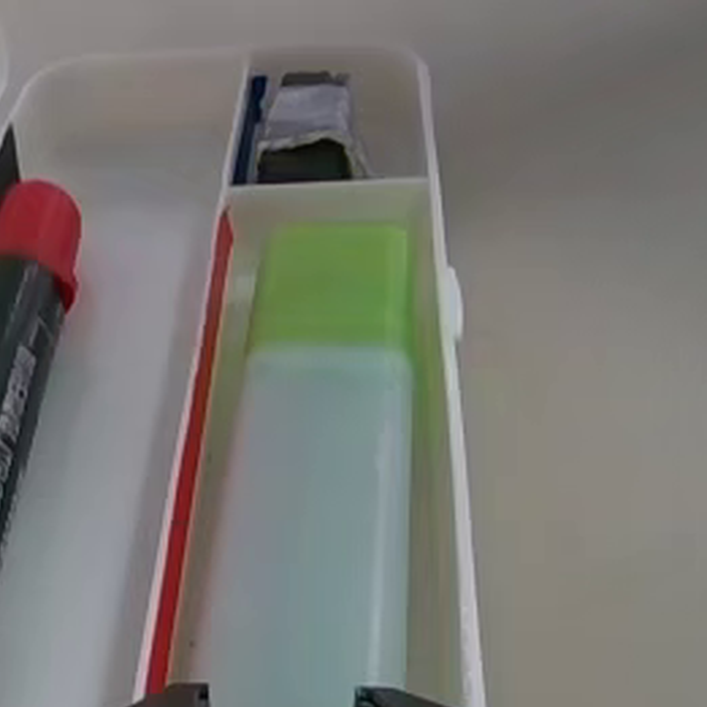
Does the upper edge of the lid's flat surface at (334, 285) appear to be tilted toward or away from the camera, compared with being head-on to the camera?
away
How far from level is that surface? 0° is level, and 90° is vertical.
1 degree
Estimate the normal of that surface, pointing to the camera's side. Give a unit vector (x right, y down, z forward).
(0.03, -0.81, -0.58)
